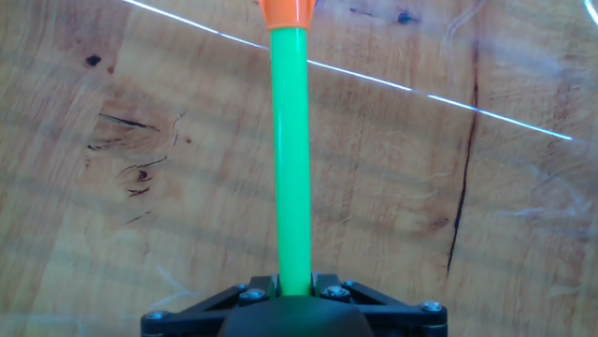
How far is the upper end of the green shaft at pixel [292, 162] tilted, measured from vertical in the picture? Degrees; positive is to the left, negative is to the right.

1

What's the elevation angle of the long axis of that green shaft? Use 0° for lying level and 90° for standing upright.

11 deg

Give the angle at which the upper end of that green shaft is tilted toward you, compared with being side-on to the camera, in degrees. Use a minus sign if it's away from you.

5

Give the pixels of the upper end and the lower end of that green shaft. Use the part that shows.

[288, 28] and [295, 295]

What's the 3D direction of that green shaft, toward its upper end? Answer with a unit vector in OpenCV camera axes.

[-0.02, -0.99, -0.10]

